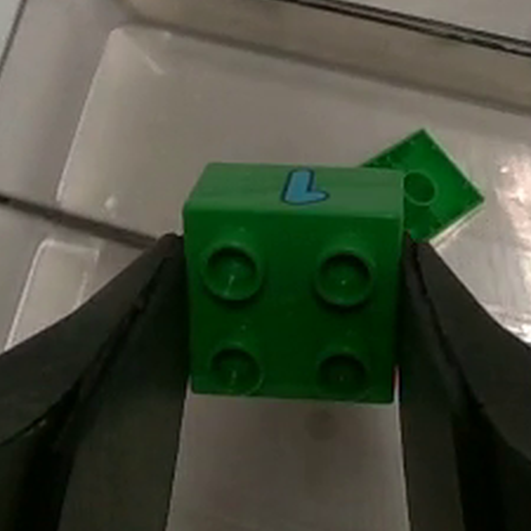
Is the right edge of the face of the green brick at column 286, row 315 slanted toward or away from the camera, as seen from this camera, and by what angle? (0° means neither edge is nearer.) 5° toward the camera
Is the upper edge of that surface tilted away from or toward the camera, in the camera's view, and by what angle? 28° toward the camera
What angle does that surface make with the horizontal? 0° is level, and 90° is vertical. 31°
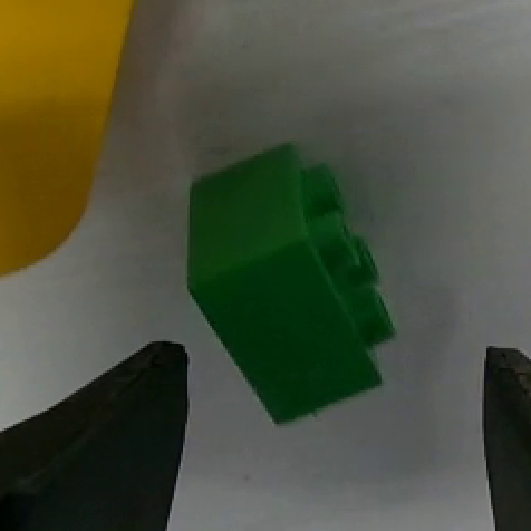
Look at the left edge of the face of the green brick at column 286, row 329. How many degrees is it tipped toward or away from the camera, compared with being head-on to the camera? 5° toward the camera
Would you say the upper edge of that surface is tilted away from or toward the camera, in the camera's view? toward the camera
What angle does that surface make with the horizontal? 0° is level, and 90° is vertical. 2°
